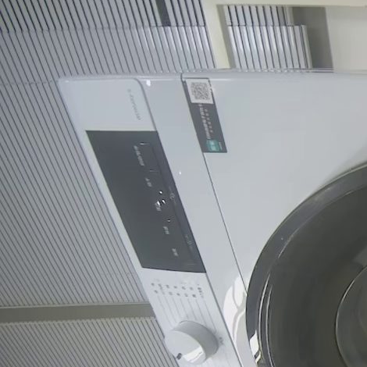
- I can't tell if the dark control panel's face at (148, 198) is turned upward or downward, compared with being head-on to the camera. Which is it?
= down
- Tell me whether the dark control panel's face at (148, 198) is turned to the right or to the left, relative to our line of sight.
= left
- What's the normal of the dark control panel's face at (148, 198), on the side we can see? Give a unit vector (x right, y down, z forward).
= x=-0.55, y=0.33, z=-0.77
